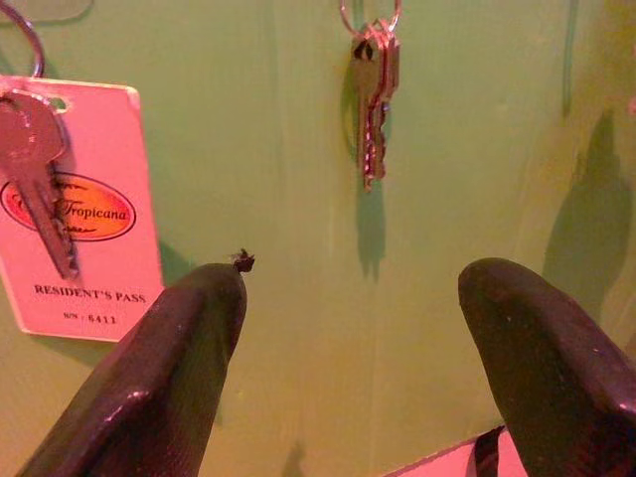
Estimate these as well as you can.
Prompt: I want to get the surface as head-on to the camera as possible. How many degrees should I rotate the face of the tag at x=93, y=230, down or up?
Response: turn it up by 29 degrees

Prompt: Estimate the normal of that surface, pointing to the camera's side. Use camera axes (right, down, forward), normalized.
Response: [0.03, 0.46, -0.89]

